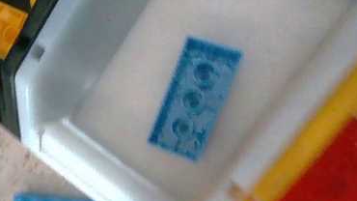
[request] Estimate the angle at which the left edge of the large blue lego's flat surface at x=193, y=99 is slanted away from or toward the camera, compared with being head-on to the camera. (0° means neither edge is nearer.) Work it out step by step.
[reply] Normal (right, down, forward): [-0.12, -0.15, -0.98]
Result: away from the camera by 5°
